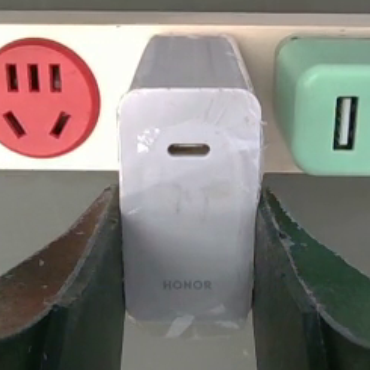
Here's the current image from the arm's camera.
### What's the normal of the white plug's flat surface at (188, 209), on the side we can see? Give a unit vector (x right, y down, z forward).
x=-0.01, y=0.36, z=-0.93

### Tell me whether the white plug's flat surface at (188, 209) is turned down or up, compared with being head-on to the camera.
Down.

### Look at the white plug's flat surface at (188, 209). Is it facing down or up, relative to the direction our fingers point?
Up.

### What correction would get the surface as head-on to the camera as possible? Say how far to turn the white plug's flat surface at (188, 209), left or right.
0°.

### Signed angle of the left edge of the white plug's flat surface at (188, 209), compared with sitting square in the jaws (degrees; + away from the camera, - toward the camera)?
-1

